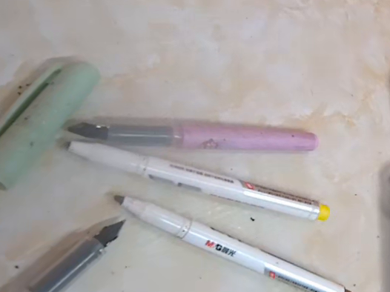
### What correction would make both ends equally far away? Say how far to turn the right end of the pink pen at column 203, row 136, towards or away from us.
turn it 25° towards us

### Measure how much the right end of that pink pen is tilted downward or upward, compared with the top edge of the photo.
3° down

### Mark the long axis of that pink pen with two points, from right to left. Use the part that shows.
column 317, row 141 and column 67, row 130

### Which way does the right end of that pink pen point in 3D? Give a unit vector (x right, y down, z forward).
(0.92, 0.02, 0.39)

